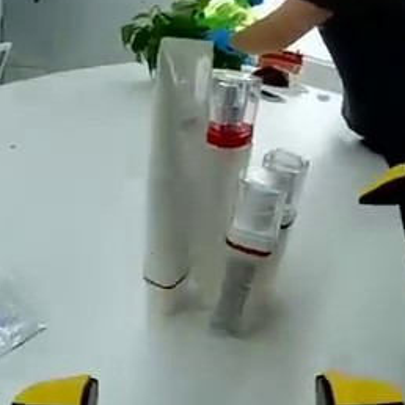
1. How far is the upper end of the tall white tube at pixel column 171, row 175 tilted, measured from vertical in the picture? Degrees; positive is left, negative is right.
-5
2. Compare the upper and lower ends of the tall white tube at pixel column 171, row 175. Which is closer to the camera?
Upper
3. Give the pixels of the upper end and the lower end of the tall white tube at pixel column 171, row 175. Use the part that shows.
column 185, row 39 and column 161, row 313
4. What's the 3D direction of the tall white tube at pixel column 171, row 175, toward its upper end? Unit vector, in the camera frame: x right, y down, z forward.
(0.12, -0.84, -0.52)
